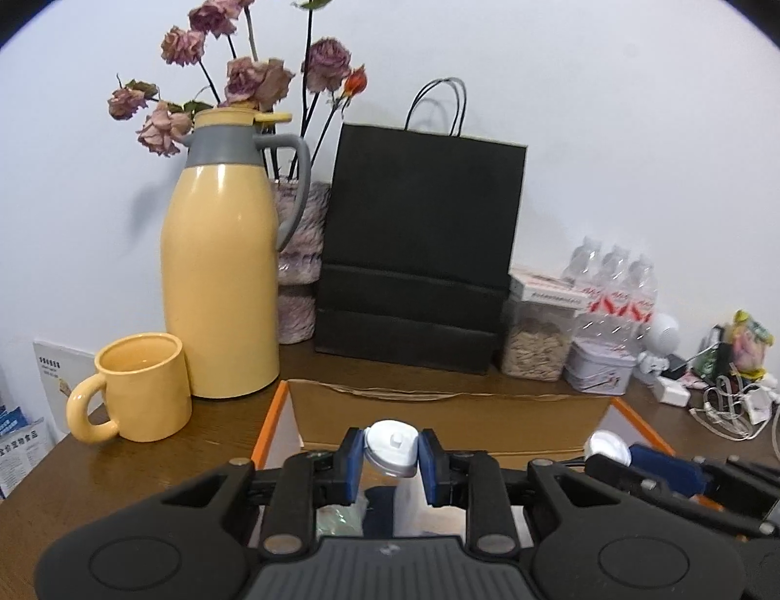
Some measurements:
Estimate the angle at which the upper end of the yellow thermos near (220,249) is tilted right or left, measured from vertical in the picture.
left by 1°
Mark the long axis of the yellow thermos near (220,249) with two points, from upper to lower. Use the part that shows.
(229,101) and (231,397)
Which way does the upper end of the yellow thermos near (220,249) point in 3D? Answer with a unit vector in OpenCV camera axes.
x=0.02, y=-0.99, z=-0.14
